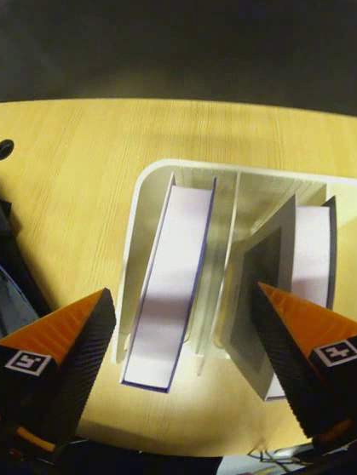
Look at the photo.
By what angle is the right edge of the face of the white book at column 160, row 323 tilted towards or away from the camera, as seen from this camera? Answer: 9 deg towards
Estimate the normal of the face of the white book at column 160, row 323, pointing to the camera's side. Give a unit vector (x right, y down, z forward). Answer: (-0.10, -0.22, -0.97)
